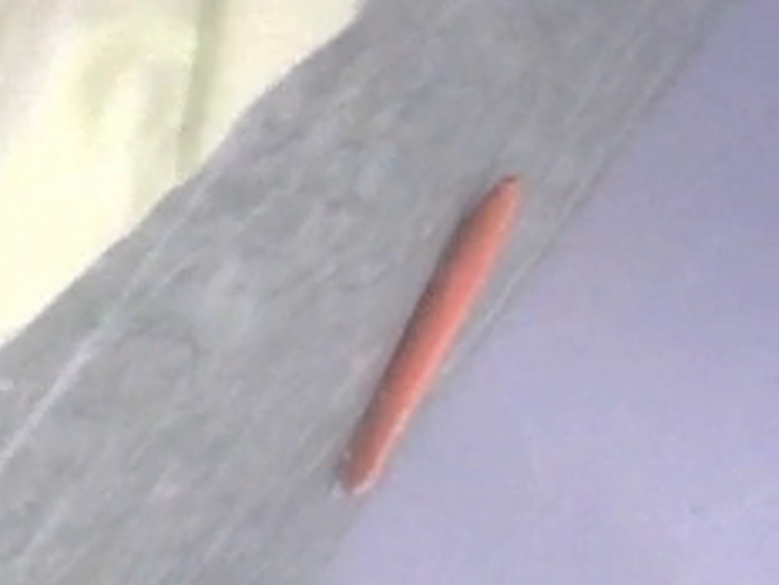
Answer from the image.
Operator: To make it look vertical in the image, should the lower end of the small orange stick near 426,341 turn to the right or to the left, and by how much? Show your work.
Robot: Ends: lower 348,492; upper 513,176
Result: turn it 28 degrees right
